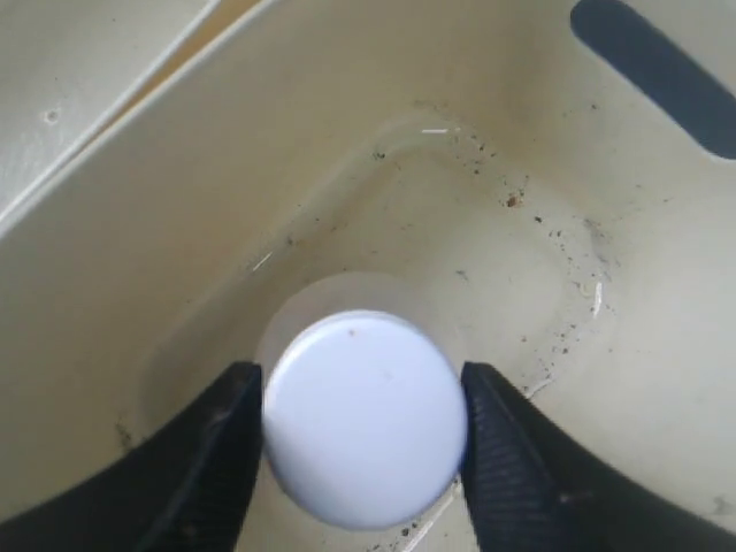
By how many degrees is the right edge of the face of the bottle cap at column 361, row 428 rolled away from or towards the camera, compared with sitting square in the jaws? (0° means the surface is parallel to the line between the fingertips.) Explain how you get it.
Normal (right, down, forward): x=0.00, y=0.11, z=-0.99
Line between the fingertips: x=1.00, y=0.02, z=0.02
Result: 1° towards the camera
